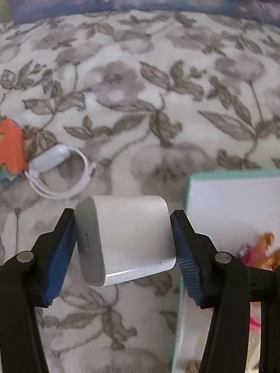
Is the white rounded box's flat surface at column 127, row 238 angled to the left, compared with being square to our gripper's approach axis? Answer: no
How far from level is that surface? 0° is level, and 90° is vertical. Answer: 24°
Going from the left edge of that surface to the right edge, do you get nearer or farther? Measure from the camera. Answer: farther
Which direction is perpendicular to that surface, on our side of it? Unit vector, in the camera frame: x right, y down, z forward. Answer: [0.34, -0.30, -0.89]
